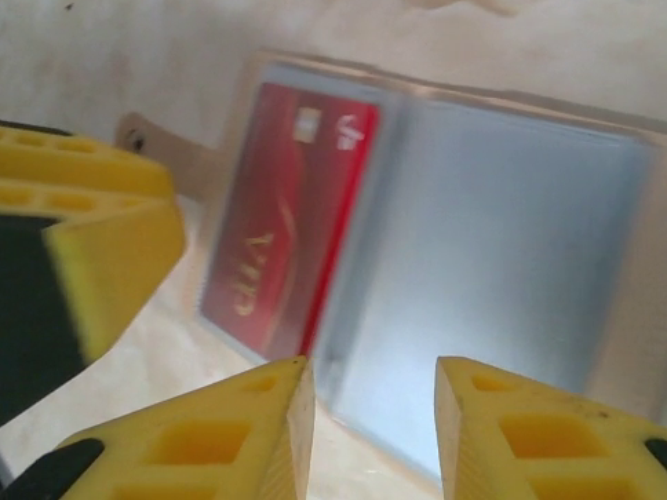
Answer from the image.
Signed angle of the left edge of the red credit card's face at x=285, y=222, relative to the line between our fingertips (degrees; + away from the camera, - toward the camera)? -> 37
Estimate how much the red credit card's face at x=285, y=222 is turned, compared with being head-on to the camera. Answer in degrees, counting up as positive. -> 5
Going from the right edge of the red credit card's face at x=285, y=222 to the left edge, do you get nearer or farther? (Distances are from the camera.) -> farther
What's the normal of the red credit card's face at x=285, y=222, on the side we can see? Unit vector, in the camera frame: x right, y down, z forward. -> [-0.66, -0.02, -0.75]
